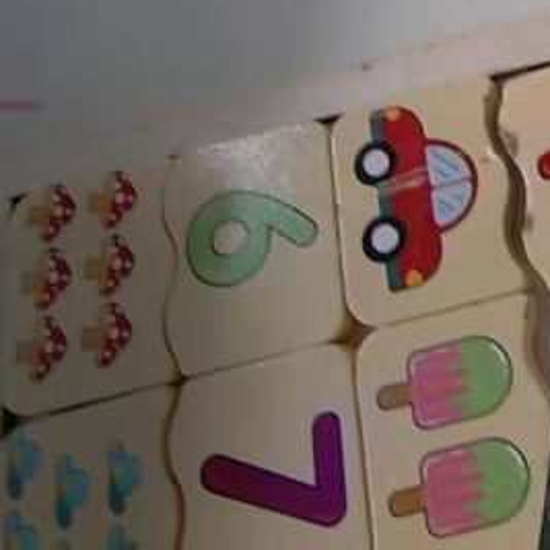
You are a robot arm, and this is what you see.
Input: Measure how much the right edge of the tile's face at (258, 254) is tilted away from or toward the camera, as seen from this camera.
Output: Toward the camera by 30°
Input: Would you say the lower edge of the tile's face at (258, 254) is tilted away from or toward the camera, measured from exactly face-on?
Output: Toward the camera
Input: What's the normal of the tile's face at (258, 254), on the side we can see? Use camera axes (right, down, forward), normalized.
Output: (-0.48, -0.13, -0.87)
